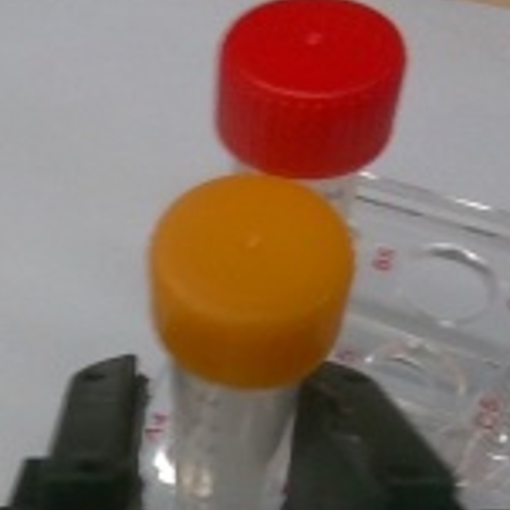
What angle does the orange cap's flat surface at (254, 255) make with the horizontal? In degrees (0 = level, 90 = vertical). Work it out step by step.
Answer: Normal (right, down, forward): x=0.06, y=-0.59, z=-0.80
Up: x=0.07, y=-0.65, z=-0.75
Result: 5°
